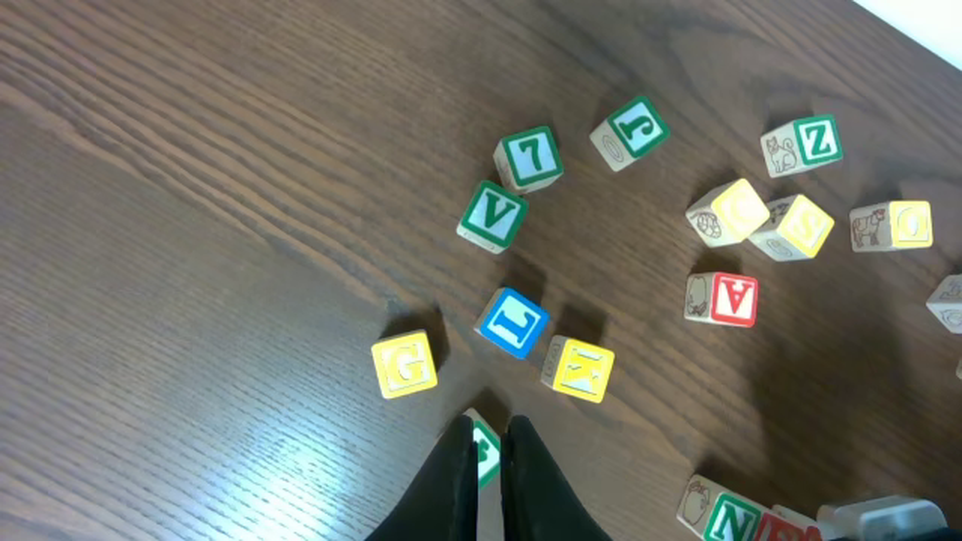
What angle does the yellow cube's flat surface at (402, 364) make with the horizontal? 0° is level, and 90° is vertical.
1 deg.

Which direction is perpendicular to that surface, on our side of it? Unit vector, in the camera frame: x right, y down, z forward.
[0.14, -0.07, -0.99]

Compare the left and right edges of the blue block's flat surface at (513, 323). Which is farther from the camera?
The right edge.

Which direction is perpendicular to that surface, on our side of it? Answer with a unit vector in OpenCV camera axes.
[0.14, -0.06, -0.99]

